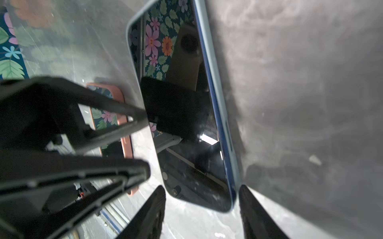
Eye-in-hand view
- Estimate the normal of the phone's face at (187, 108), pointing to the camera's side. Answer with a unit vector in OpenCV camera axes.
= x=-0.51, y=0.24, z=-0.83
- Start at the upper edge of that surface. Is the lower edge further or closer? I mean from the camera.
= Further
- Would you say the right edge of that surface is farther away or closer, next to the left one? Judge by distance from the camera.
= Closer
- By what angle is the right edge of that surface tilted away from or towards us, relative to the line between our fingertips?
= Towards by 28 degrees
